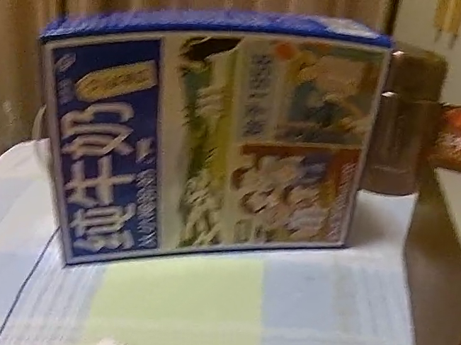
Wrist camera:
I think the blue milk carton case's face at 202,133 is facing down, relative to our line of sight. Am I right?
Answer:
Yep.
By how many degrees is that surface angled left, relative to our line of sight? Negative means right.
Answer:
-8
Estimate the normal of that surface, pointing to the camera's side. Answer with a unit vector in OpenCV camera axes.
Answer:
x=0.17, y=0.43, z=-0.89
